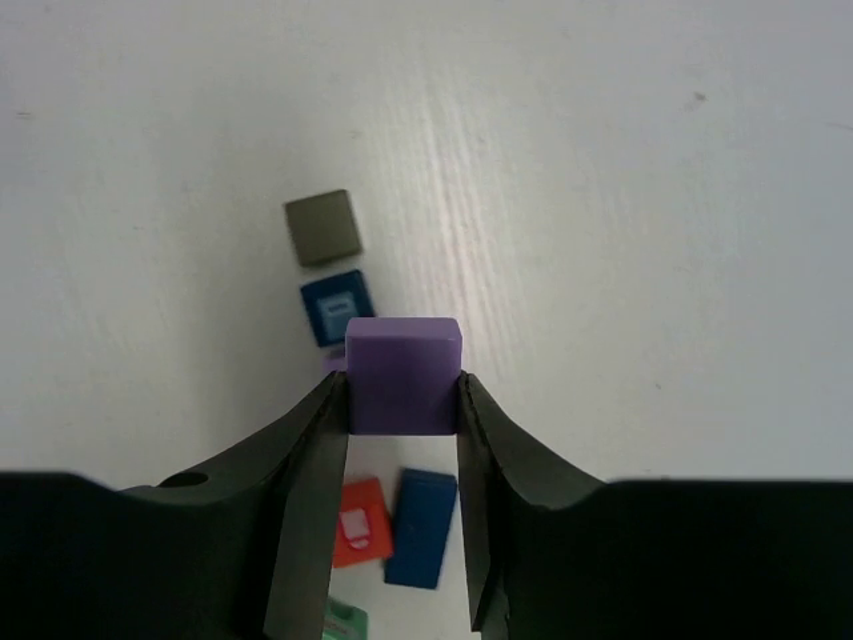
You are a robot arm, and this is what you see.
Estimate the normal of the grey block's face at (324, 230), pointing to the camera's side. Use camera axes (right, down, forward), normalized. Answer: [0.08, 0.11, -0.99]
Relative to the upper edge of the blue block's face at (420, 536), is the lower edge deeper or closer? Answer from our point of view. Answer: Deeper.
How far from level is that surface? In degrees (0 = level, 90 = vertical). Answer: 1 deg.
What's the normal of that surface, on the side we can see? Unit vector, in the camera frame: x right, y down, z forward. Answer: [0.08, 0.10, -0.99]
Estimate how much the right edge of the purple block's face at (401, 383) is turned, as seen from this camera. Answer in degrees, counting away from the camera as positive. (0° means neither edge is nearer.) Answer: 1
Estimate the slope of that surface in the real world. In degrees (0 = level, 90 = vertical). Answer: 9 deg.
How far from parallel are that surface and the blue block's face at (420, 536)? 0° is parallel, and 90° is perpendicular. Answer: 10 deg.
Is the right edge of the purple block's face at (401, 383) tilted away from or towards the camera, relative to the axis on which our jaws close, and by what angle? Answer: Away from the camera by 3 deg.
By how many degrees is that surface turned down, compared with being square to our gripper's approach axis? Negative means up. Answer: -34
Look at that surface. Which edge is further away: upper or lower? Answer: The lower edge.
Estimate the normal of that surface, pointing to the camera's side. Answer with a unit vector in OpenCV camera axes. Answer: [0.06, 0.27, -0.96]
